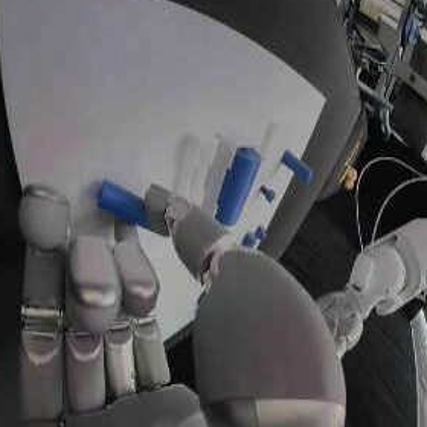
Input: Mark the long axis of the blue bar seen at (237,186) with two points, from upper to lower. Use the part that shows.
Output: (251,148) and (222,223)
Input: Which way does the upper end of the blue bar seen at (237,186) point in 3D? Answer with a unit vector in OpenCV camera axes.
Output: [0.35, -0.79, -0.50]
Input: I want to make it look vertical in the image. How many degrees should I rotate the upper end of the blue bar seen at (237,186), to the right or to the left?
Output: turn it left by 21 degrees
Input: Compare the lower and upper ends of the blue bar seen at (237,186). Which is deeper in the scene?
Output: lower
